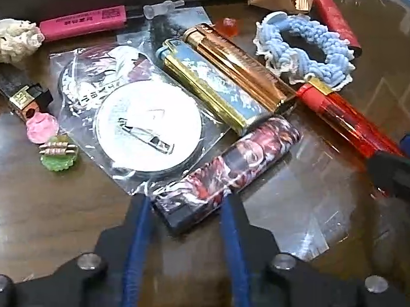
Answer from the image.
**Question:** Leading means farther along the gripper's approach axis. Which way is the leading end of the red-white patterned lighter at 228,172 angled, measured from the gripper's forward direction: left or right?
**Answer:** right

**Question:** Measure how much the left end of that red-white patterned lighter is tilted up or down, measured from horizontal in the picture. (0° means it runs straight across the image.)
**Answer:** down by 37°

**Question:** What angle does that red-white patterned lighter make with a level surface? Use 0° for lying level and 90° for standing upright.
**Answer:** 1°

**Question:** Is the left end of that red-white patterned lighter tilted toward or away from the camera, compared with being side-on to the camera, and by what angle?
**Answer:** toward by 25°

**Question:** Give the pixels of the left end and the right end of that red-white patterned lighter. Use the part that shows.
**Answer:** 161,220 and 292,122

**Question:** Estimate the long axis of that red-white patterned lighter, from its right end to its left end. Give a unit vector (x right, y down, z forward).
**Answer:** [-0.77, 0.53, -0.37]

